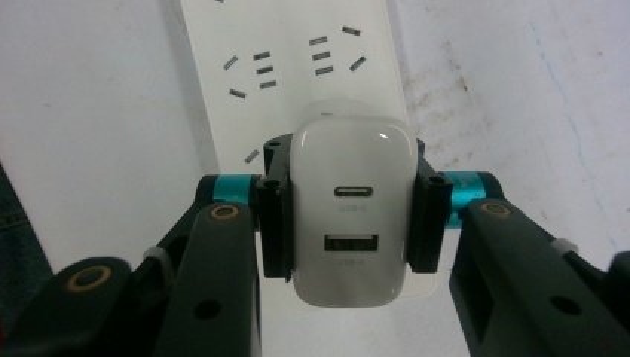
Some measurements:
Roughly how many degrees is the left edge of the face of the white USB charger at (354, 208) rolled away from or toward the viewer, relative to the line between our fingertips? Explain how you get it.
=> Normal (right, down, forward): [-0.03, 0.24, -0.97]
Line between the fingertips: [1.00, 0.01, 0.01]
Result: 2 deg away.
